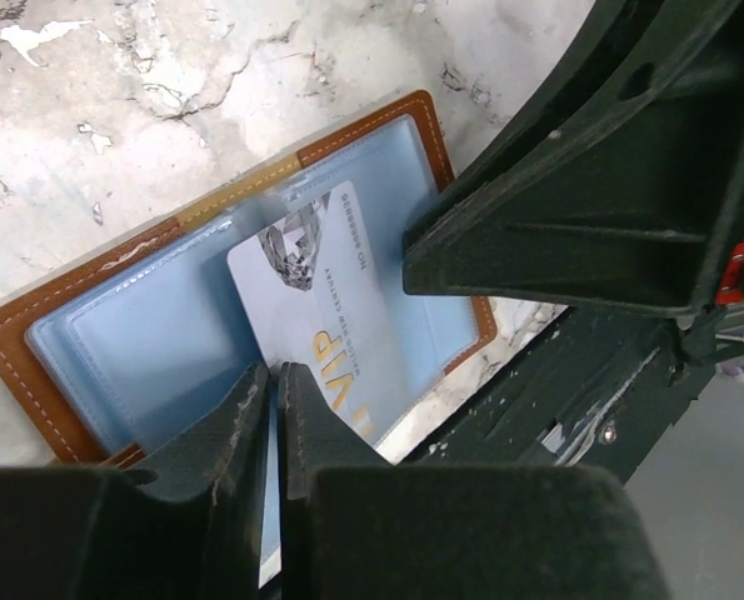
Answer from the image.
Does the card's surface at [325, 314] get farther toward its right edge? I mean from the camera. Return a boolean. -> true
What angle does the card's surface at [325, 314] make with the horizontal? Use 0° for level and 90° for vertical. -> 6°
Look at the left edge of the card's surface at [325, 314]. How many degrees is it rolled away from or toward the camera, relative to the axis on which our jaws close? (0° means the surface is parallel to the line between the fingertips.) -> toward the camera by 39°
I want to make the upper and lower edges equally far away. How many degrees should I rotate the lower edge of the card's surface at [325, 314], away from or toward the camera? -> turn it toward the camera by 6°
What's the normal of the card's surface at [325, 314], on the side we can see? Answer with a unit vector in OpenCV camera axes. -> x=0.72, y=0.06, z=-0.69
